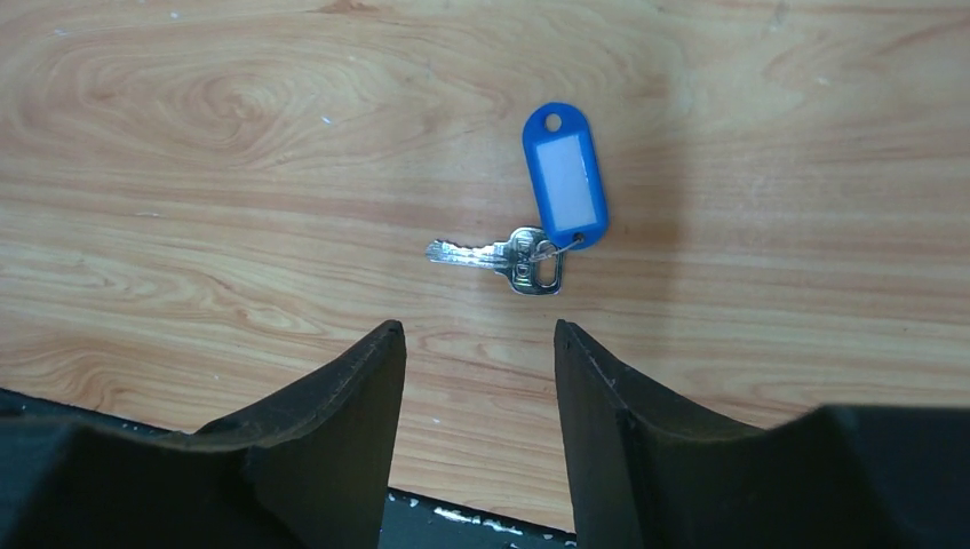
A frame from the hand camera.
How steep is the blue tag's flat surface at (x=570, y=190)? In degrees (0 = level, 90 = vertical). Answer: 3°
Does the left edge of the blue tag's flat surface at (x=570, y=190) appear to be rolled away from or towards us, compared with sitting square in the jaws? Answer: away
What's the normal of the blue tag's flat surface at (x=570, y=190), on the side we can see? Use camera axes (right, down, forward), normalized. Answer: (-0.27, 0.22, -0.94)
